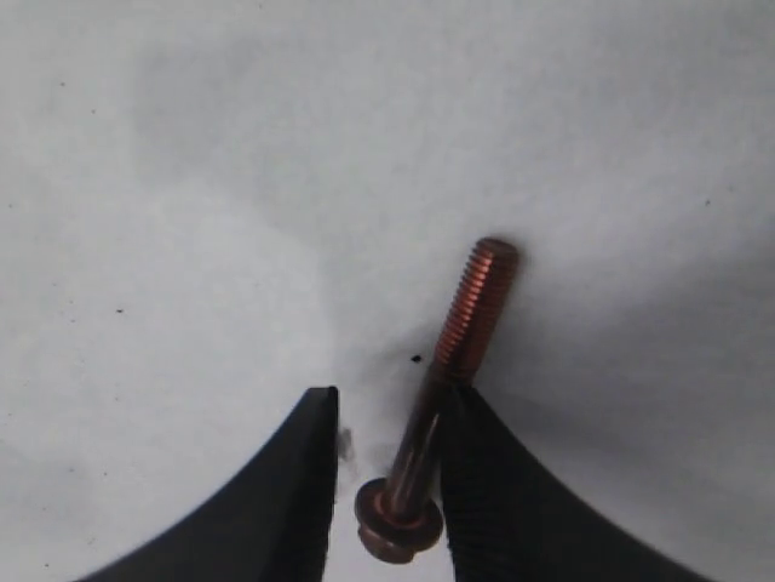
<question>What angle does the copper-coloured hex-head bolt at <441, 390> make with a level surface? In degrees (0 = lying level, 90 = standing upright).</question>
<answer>1 degree</answer>
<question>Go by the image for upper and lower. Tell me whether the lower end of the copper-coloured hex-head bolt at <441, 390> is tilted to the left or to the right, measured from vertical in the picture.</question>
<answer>To the left</answer>
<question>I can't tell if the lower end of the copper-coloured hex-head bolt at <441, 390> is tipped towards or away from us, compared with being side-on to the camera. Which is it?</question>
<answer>Away from us</answer>
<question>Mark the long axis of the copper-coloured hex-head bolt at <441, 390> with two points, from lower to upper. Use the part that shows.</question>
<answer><377, 558> and <499, 240></answer>
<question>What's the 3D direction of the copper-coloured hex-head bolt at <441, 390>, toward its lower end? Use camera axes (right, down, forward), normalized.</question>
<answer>(-0.28, 0.87, 0.40)</answer>
